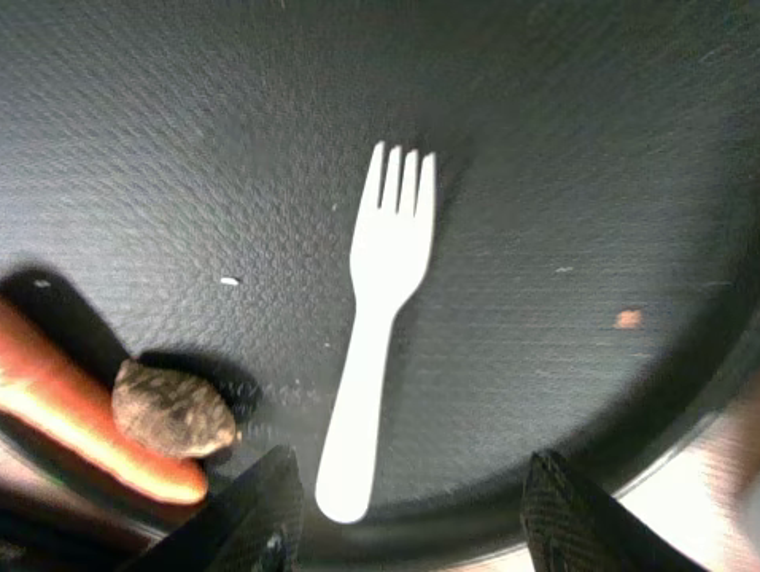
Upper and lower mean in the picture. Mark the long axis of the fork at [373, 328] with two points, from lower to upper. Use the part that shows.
[333, 521] and [411, 148]
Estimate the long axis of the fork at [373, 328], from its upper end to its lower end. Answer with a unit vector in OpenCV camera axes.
x=-0.19, y=0.90, z=0.39
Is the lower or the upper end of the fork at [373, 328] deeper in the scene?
the lower end
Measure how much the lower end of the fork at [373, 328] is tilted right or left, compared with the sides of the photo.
left by 12 degrees
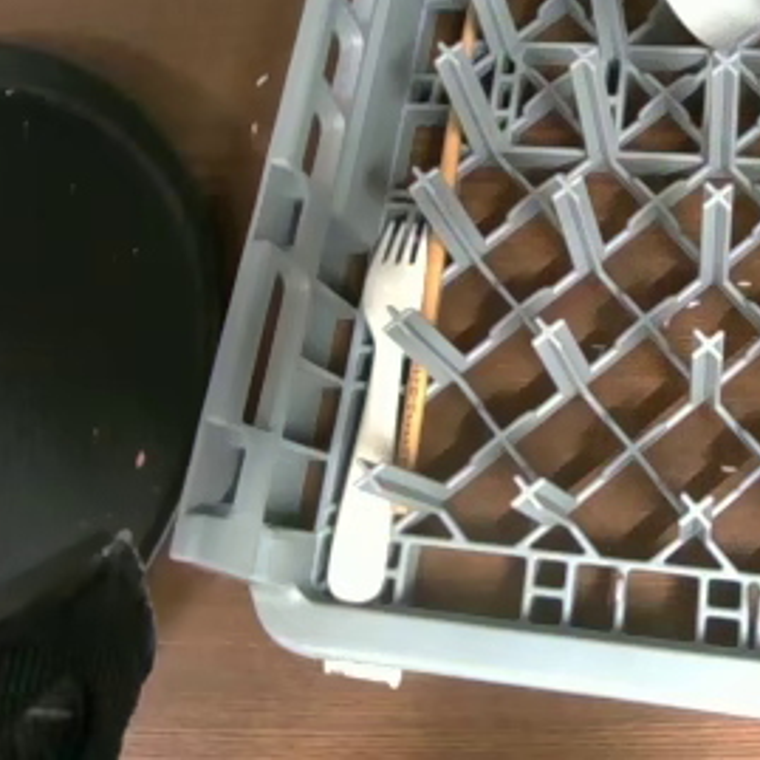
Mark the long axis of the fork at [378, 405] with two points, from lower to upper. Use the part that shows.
[353, 603] and [401, 220]
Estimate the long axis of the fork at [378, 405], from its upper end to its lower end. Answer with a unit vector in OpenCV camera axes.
x=-0.11, y=0.98, z=-0.15
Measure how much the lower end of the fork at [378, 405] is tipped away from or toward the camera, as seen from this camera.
toward the camera by 7 degrees
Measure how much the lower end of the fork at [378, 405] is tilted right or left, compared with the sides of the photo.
left by 7 degrees
